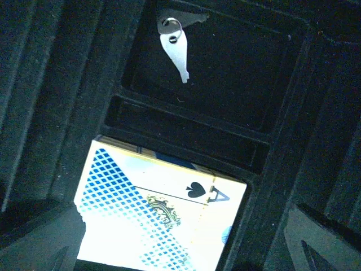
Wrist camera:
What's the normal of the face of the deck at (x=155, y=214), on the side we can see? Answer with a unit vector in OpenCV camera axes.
[0.05, 0.10, -0.99]

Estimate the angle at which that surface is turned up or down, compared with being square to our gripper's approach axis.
20 deg up

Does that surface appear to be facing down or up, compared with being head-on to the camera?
down

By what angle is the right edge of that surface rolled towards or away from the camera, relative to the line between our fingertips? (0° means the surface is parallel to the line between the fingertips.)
4 deg away

